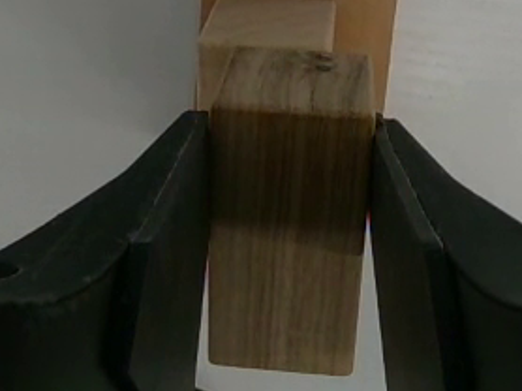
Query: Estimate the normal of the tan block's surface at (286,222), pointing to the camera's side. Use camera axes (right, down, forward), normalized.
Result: x=-0.12, y=0.43, z=-0.89
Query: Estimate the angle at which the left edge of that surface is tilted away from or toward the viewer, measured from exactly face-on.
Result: 6 degrees away
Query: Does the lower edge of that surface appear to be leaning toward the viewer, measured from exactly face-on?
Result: No
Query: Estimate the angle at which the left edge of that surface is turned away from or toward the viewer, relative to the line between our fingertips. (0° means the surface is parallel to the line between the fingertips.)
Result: 5 degrees away
